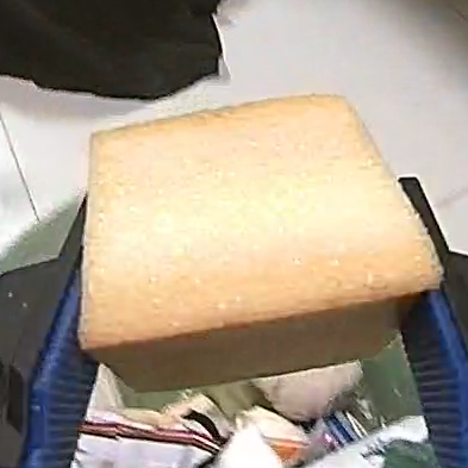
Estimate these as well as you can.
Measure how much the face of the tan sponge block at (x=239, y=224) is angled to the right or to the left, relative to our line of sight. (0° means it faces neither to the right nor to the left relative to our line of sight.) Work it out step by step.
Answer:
Normal (right, down, forward): x=-0.11, y=-0.44, z=-0.89
Result: To the left by 7°.
